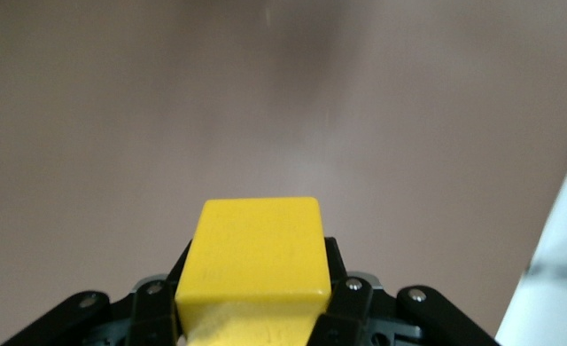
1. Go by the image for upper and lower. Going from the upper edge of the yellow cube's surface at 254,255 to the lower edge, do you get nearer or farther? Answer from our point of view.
nearer
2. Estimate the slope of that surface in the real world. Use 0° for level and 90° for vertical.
74 degrees
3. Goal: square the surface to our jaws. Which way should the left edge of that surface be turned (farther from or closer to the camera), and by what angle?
turn it closer to the camera by 2 degrees
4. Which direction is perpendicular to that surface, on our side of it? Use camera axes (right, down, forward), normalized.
x=-0.05, y=-0.88, z=-0.48
